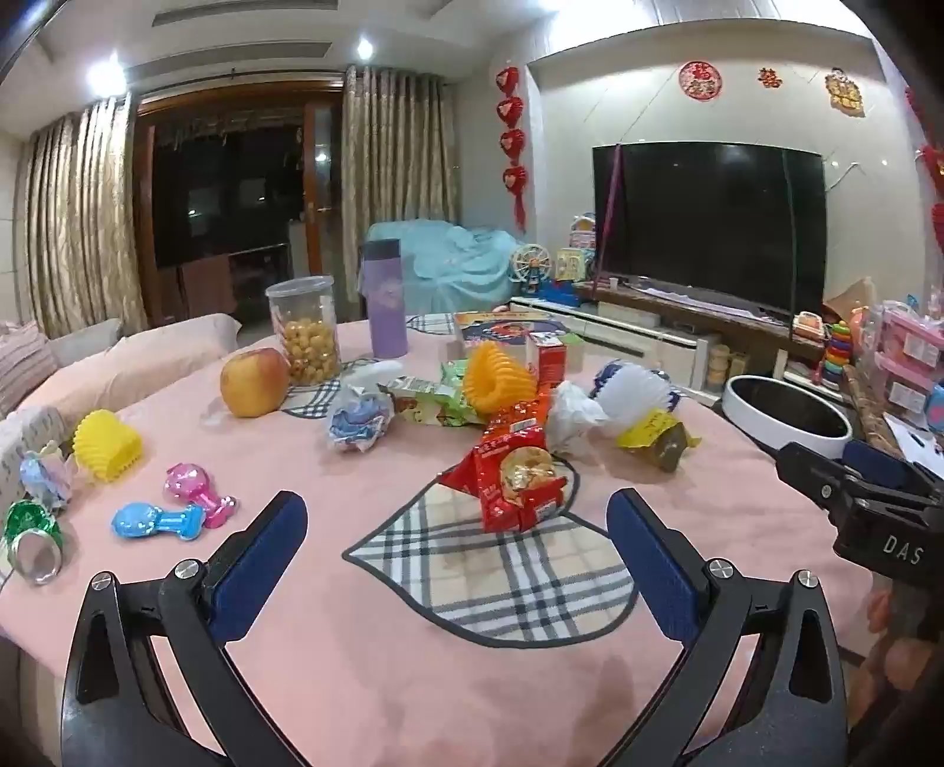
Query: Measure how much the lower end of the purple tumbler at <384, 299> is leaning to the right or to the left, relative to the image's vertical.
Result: Right by 5 degrees
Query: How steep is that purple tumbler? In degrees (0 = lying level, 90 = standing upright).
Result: 87 degrees
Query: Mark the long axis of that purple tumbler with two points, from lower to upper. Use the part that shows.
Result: <390, 358> and <379, 239>
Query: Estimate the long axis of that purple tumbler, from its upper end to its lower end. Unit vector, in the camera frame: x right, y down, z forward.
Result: [0.04, 0.93, 0.36]
